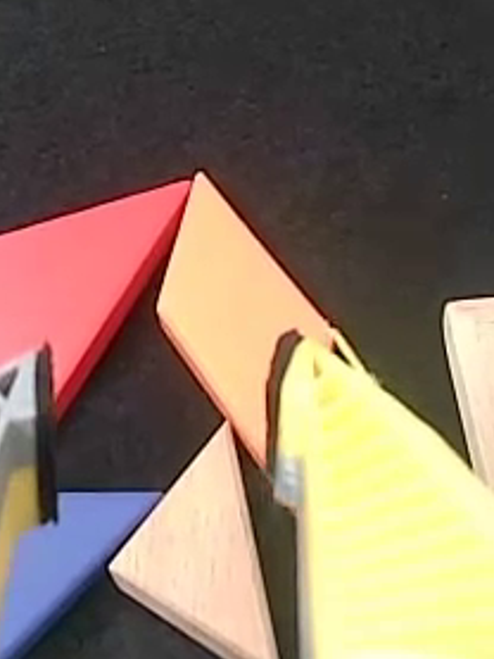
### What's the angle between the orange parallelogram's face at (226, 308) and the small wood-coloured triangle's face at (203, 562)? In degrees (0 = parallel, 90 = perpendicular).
3 deg

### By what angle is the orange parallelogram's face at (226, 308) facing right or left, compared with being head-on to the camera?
left by 3 deg

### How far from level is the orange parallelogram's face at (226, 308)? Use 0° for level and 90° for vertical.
4 deg

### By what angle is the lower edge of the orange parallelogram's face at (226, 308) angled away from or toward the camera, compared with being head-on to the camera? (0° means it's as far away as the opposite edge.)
toward the camera by 28 deg

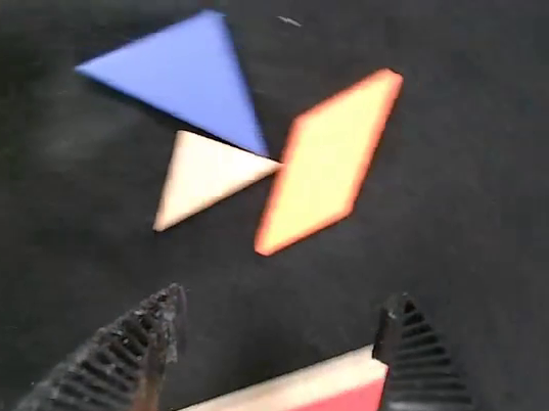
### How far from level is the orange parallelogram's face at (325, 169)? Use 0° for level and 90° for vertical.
1 deg

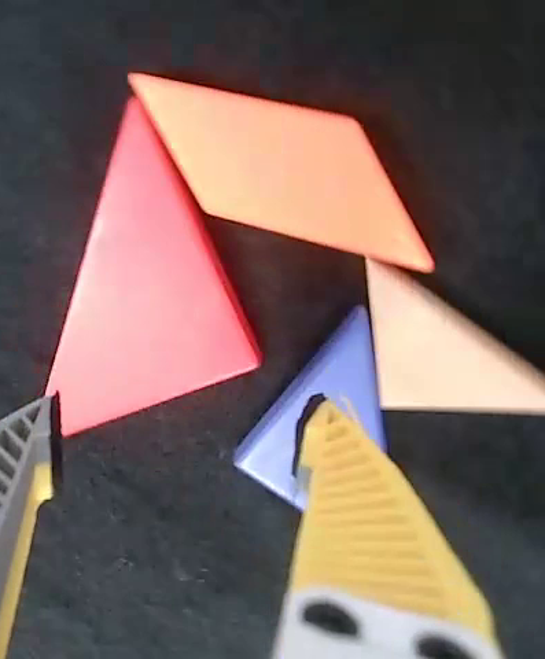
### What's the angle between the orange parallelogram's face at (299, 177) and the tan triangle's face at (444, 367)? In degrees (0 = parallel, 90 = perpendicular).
2 deg

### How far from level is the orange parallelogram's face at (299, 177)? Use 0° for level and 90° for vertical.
4 deg

